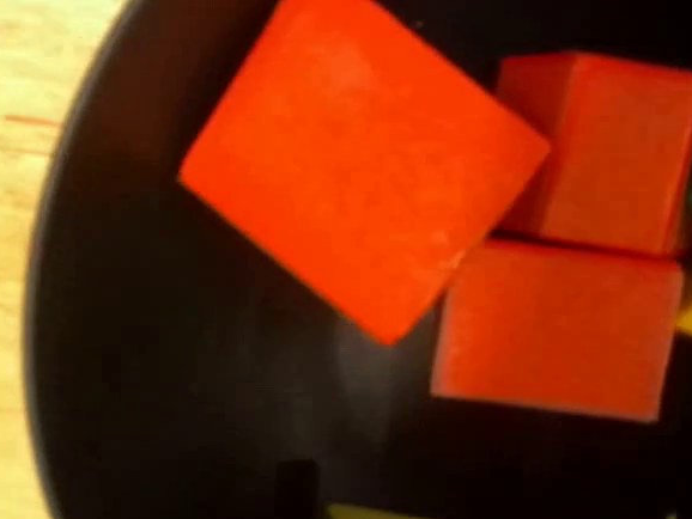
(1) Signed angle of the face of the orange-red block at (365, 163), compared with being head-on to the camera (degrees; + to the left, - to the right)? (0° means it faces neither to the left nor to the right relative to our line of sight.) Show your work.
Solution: Normal (right, down, forward): (-0.08, 0.06, -0.99)
Result: 3
